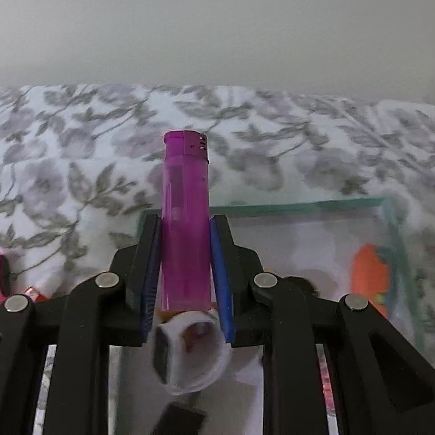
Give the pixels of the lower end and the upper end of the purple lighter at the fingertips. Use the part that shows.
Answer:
(186, 311) and (185, 130)
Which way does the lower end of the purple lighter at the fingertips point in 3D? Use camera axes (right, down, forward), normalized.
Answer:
[0.03, 0.98, -0.18]
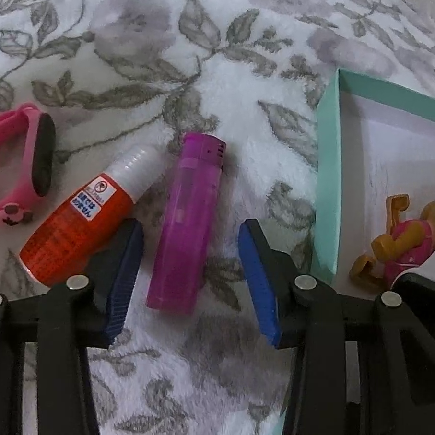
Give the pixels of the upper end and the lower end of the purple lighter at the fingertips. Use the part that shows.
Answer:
(205, 134) and (169, 312)
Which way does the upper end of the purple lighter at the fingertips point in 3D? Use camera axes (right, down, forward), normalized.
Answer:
[0.16, -0.95, 0.25]
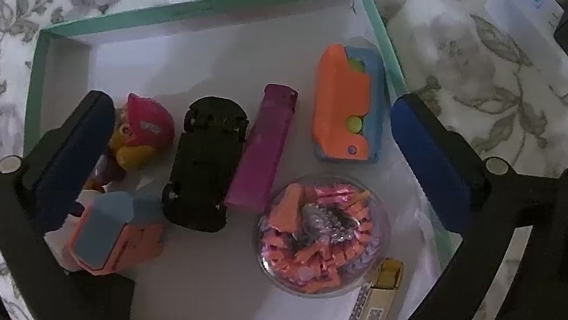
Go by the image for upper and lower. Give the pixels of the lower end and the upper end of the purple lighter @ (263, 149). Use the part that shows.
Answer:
(243, 211) and (282, 85)
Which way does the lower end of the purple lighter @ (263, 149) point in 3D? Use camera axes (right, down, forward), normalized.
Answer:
[-0.21, 0.87, -0.44]
